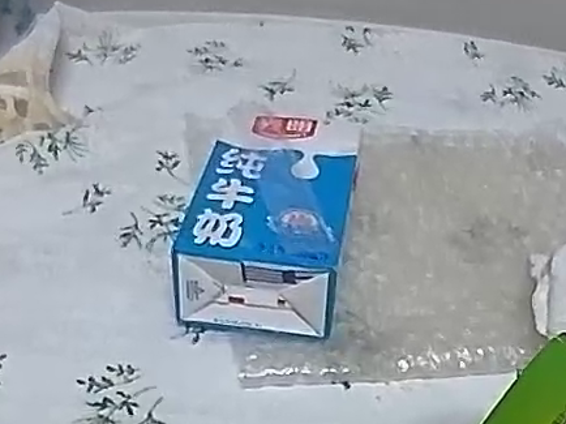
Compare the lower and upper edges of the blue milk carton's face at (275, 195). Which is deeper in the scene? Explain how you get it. Normal (right, down, forward): [0.04, -0.79, -0.61]
Result: Upper
